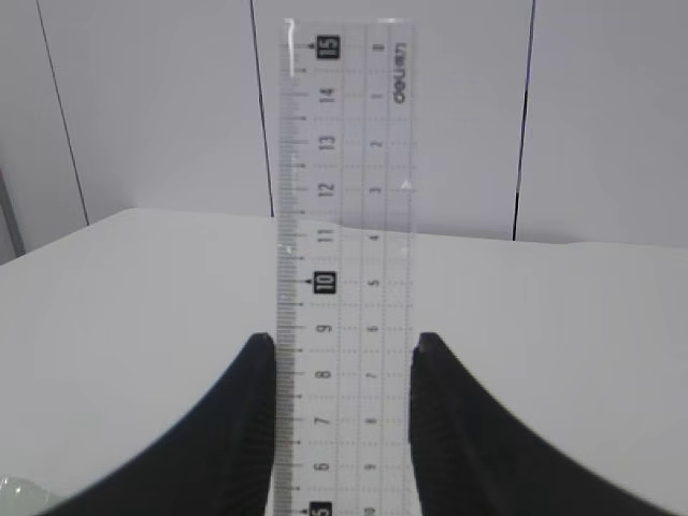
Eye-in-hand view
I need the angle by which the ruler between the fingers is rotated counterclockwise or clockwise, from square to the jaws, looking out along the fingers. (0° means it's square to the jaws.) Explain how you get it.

Ends: upper (335,20); lower (352,515)
Axis, lower to upper (right, down, forward): x=-0.03, y=-0.99, z=-0.12
Fingers: x=-0.02, y=-0.45, z=0.89
Result: counterclockwise by 2 deg

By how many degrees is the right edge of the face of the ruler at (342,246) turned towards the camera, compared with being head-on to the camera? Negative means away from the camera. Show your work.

Normal (right, down, forward): x=0.03, y=0.12, z=-0.99
Result: -1

